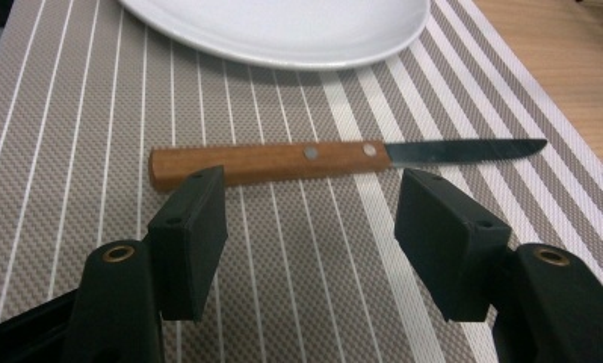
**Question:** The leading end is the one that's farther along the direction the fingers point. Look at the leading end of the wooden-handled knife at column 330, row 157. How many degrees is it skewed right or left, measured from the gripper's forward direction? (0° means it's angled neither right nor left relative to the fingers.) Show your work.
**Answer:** Ends: right column 546, row 148; left column 148, row 165
Axis, left to right (right, down, forward): [0.94, -0.06, 0.35]
Fingers: [-0.05, -0.30, 0.95]
Result: 73 degrees right

